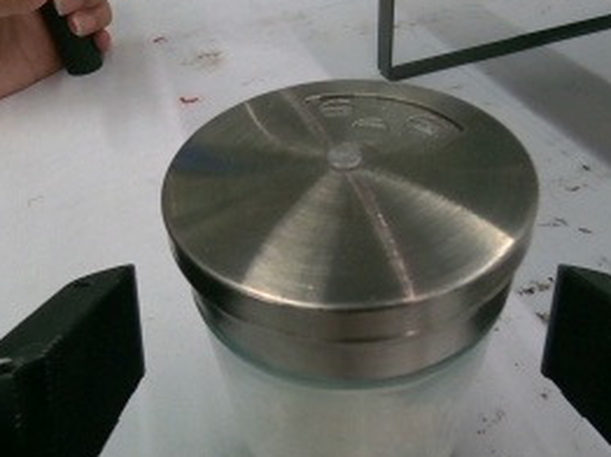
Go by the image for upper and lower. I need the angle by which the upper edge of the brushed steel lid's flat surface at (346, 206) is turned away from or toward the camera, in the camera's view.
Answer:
away by 50 degrees
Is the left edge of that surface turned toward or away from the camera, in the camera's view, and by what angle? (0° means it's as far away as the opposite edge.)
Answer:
away by 1 degree
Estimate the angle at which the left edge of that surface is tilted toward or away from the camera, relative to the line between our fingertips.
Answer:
away by 5 degrees
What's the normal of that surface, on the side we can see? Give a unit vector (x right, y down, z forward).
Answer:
(-0.06, -0.74, -0.67)
